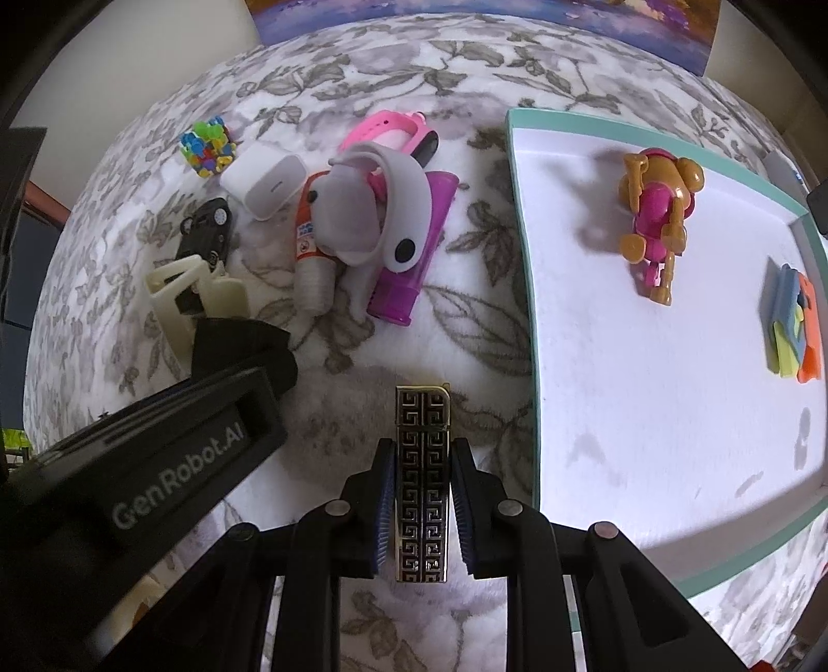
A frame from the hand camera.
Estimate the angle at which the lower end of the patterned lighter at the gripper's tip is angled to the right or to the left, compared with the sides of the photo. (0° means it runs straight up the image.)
0 degrees

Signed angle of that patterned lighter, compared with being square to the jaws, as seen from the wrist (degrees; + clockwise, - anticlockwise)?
-1

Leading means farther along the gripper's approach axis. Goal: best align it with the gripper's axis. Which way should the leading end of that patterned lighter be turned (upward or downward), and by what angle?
Turn it 70 degrees downward

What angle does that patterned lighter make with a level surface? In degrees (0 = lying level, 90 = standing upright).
4 degrees

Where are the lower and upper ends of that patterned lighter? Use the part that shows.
(423, 583) and (421, 383)

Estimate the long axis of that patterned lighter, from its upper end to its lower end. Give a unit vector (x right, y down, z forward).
x=0.00, y=0.98, z=-0.18

